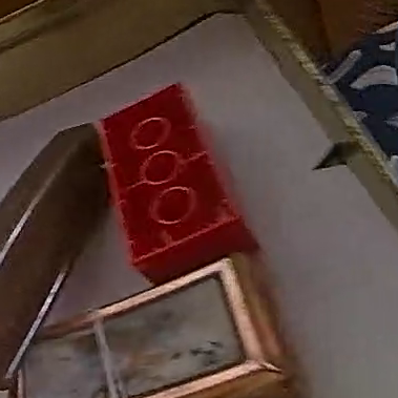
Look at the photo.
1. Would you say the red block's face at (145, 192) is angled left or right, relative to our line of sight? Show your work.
Normal (right, down, forward): [-0.40, -0.51, -0.77]
Result: Left.
